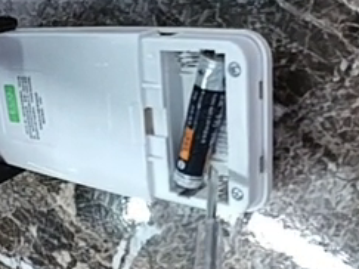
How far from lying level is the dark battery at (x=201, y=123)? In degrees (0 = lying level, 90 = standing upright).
2 degrees
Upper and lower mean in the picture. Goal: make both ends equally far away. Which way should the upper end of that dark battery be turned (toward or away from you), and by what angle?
turn it away from me by 16 degrees
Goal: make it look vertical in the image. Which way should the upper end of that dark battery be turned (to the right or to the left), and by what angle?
turn it left by 13 degrees
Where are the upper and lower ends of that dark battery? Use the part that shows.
(x=217, y=54) and (x=186, y=192)
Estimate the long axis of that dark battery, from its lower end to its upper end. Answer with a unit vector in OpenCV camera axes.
[0.20, -0.93, -0.29]
